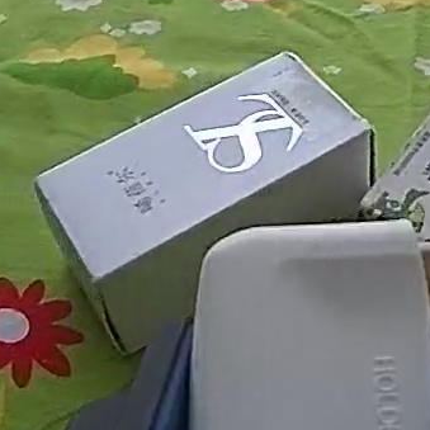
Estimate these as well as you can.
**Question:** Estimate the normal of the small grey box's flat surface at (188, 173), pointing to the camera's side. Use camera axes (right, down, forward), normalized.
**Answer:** [-0.14, -0.61, -0.78]

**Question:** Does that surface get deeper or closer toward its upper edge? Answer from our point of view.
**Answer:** deeper

